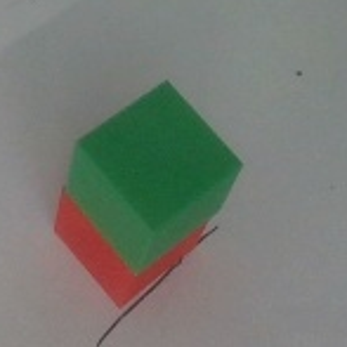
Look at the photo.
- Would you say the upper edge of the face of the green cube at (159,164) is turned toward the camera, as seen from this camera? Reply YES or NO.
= NO
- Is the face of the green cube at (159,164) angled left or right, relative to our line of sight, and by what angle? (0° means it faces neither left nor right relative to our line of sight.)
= right by 7°
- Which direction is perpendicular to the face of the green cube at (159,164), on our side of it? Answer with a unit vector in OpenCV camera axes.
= x=0.12, y=-0.39, z=-0.91
